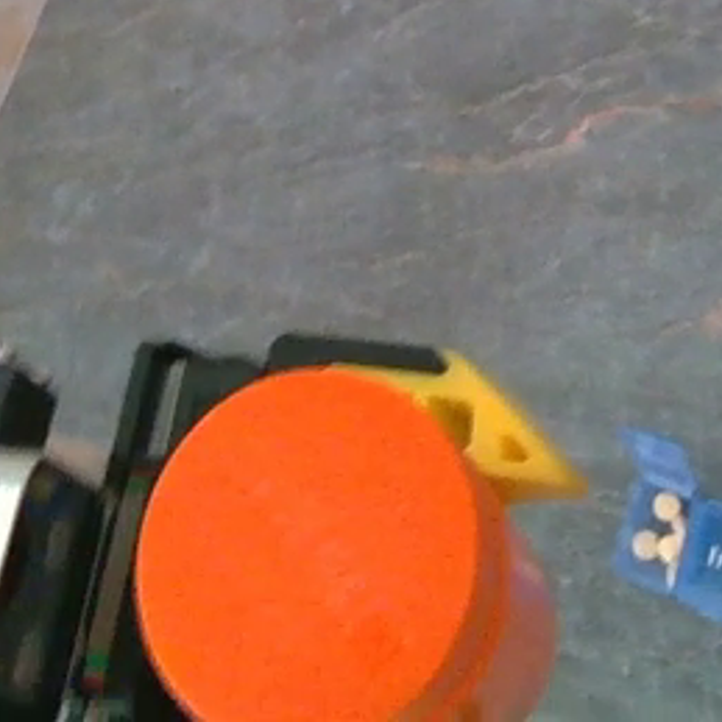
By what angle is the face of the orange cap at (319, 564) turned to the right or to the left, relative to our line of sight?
12 degrees to the left
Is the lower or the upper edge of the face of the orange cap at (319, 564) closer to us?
the lower edge
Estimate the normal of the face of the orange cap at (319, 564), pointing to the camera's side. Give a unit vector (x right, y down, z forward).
(-0.18, -0.35, -0.92)
